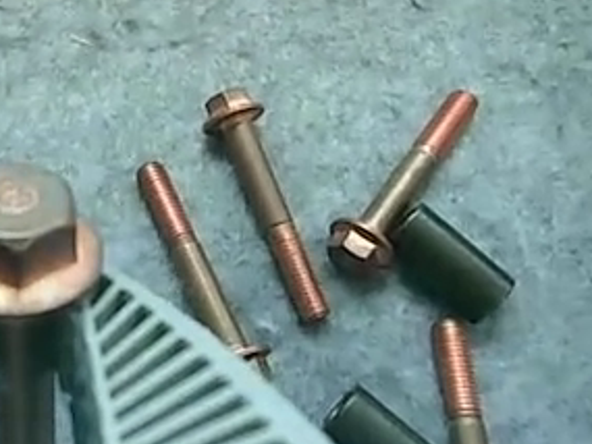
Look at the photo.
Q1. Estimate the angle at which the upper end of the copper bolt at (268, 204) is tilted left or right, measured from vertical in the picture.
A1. 23 degrees left.

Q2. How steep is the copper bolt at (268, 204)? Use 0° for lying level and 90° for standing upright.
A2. 5 degrees.

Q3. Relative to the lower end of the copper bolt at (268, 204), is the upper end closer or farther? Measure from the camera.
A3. Farther.

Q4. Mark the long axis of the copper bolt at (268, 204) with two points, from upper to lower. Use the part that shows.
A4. (220, 92) and (318, 322)

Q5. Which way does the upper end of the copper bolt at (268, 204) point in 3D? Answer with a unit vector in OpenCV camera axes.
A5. (-0.37, -0.92, 0.15)

